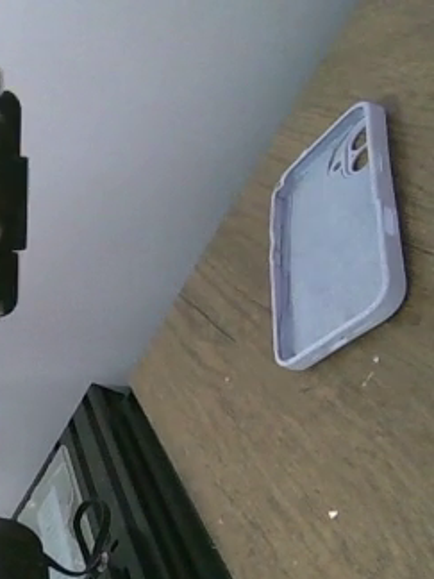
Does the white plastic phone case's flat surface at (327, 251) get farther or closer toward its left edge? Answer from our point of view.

farther

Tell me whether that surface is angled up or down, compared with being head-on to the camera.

up

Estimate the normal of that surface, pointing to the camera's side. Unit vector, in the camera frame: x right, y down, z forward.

(-0.83, -0.37, -0.42)

